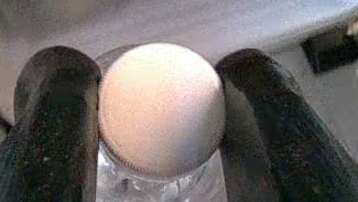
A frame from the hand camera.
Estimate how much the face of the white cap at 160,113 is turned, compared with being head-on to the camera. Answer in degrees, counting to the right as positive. 9
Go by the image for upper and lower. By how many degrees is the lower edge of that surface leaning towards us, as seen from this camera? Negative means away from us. 10
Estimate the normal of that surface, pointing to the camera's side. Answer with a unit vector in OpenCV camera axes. (0.19, -0.20, -0.96)
